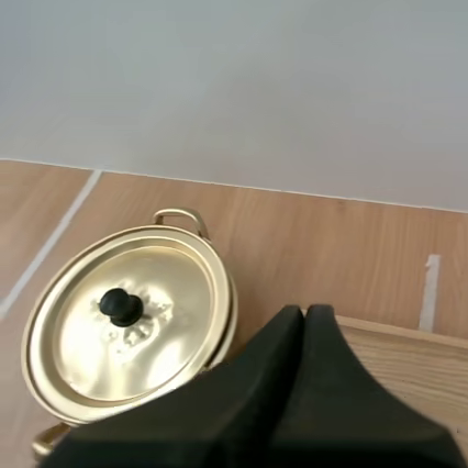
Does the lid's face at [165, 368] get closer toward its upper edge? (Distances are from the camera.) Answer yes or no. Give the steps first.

Normal (right, down, forward): [-0.30, -0.49, -0.82]
Result: no

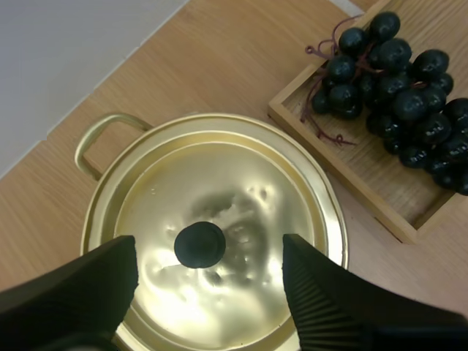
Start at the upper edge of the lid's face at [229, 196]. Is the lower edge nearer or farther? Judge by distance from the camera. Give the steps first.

Normal (right, down, forward): [-0.09, -0.24, -0.97]
Result: nearer

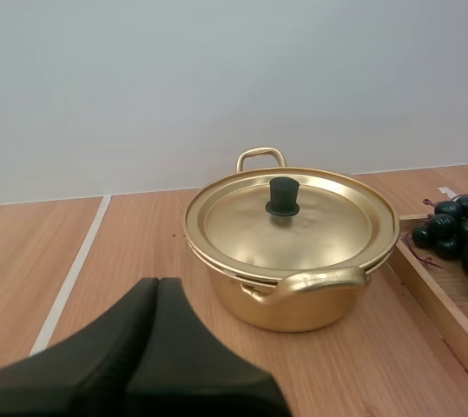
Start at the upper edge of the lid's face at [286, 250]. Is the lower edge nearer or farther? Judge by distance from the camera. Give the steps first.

Normal (right, down, forward): [-0.01, -0.84, -0.54]
Result: nearer

